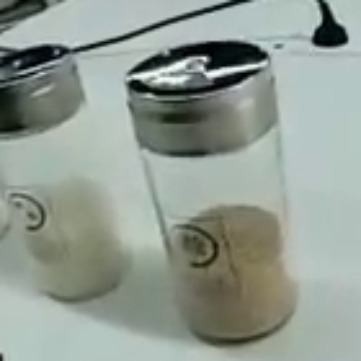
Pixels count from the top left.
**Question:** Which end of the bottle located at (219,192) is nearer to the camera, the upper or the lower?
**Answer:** upper

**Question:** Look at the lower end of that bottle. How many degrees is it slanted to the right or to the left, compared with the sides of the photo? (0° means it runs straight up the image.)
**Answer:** 7° right

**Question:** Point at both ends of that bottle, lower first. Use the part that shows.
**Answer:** (238,341) and (200,43)

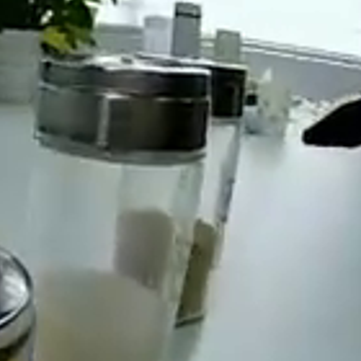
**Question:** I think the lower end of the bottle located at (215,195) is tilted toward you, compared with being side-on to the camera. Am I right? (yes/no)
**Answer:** no

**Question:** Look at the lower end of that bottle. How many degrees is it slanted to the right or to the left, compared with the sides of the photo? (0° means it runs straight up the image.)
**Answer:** 10° left

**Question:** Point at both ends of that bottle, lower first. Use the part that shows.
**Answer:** (187,324) and (232,64)

